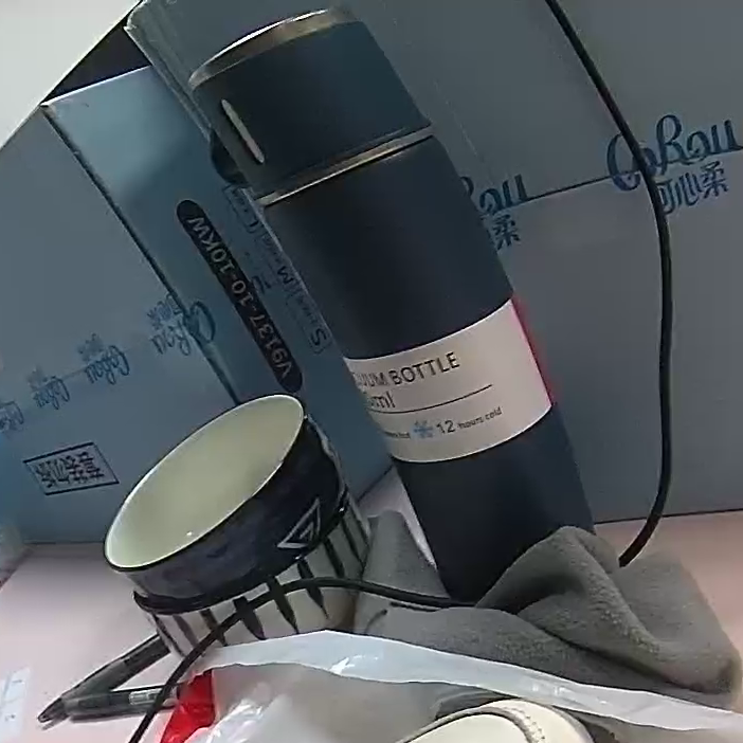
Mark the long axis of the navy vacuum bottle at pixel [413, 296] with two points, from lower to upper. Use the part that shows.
[522, 585] and [258, 30]
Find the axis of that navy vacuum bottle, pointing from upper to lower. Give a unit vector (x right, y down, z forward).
x=0.39, y=0.89, z=0.25
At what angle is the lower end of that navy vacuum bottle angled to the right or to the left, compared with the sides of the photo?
25 degrees right
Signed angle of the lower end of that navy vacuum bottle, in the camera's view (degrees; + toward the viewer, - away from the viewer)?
-12
